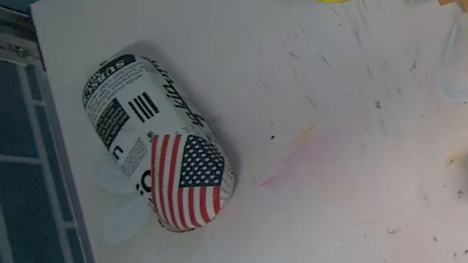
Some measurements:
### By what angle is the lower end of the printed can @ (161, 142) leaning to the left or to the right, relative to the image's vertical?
Right by 33°

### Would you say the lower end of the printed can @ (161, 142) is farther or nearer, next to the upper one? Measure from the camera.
Nearer

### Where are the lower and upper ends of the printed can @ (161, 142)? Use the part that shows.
(212, 220) and (105, 57)

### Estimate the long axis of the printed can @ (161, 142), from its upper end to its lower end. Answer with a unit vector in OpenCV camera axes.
(0.44, 0.74, -0.51)

